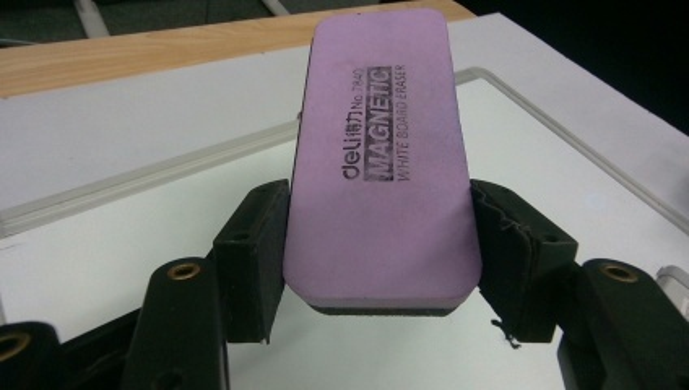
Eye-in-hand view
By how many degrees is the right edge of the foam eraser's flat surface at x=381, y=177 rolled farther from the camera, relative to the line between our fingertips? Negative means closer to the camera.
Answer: -4
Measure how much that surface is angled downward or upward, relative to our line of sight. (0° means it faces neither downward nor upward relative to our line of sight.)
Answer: 29 deg upward
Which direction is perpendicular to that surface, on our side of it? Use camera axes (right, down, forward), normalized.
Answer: [-0.07, -0.44, -0.90]
